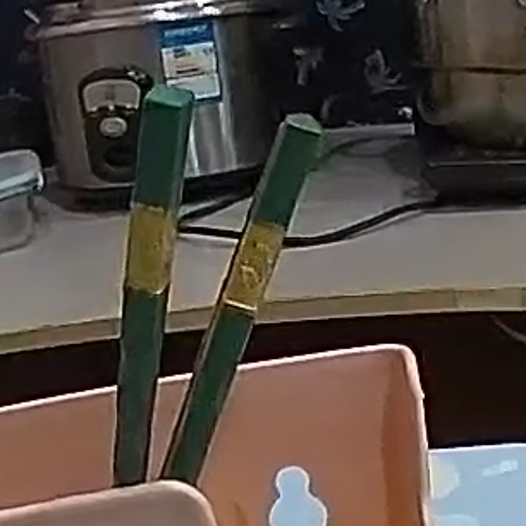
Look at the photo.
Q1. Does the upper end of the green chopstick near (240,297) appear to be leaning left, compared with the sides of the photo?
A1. No

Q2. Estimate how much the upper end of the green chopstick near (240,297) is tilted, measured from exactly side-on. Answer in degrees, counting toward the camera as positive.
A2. 17

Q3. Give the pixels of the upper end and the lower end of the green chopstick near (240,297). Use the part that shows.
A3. (305,116) and (179,481)

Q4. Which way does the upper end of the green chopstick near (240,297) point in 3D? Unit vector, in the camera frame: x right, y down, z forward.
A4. x=0.31, y=-0.92, z=-0.25

